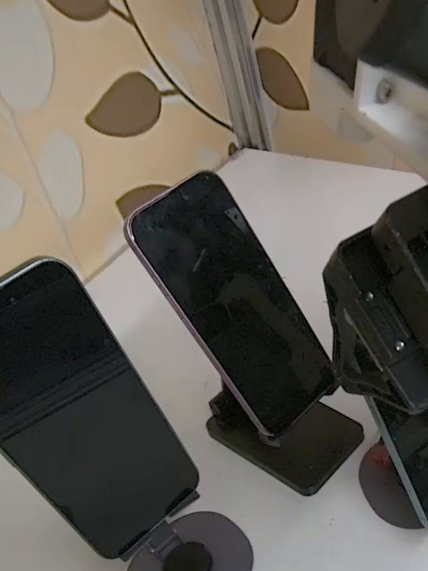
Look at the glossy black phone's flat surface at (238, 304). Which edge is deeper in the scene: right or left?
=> right
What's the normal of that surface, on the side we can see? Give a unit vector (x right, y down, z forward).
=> (0.38, -0.21, -0.90)
